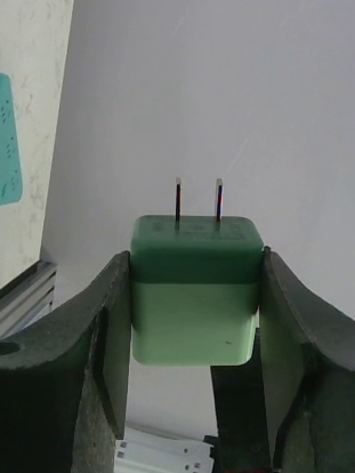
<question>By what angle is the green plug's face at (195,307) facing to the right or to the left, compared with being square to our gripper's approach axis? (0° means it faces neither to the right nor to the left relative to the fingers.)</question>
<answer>to the right by 6 degrees</answer>
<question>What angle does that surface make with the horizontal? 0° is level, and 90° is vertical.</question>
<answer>78 degrees</answer>
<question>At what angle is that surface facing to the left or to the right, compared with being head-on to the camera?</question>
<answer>to the right by 5 degrees</answer>
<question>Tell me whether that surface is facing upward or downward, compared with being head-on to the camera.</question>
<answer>downward</answer>
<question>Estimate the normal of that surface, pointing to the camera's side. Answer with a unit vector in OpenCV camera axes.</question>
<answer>[0.03, 0.44, -0.90]</answer>
